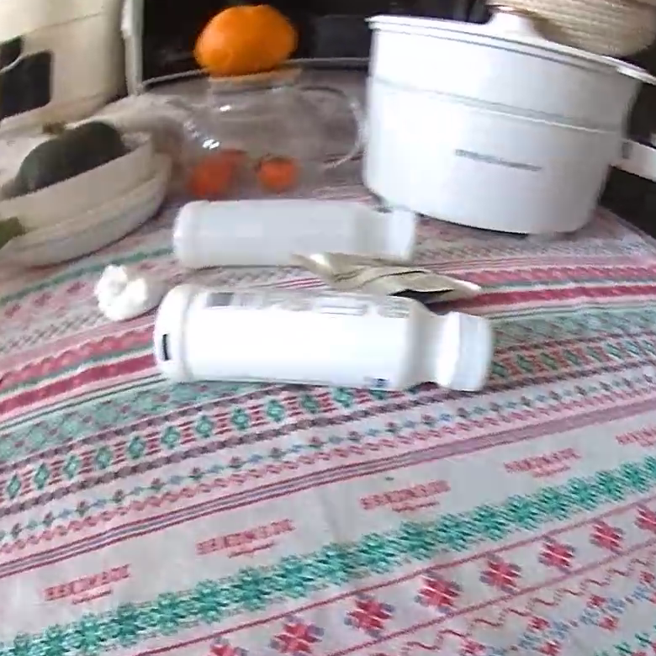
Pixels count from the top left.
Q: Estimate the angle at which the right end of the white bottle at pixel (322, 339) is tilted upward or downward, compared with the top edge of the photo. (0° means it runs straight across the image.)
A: Down by 5 degrees
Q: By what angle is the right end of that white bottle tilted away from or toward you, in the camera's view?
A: Toward by 4 degrees
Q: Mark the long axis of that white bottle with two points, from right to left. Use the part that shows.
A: (490, 360) and (154, 332)
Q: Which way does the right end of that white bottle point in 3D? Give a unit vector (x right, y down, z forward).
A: [0.99, 0.11, -0.05]
